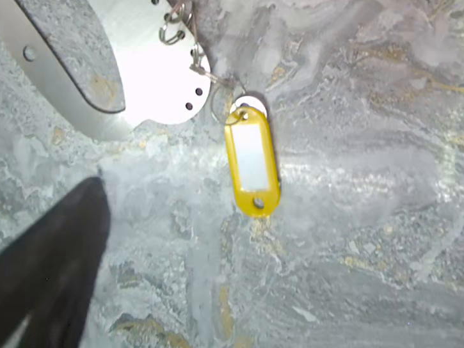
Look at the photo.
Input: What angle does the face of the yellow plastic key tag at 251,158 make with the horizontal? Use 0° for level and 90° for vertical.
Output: 0°
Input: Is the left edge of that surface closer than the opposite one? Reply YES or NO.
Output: NO
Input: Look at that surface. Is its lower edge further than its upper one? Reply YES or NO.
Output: YES
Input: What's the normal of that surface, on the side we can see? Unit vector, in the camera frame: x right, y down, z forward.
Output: x=-0.31, y=0.42, z=-0.85
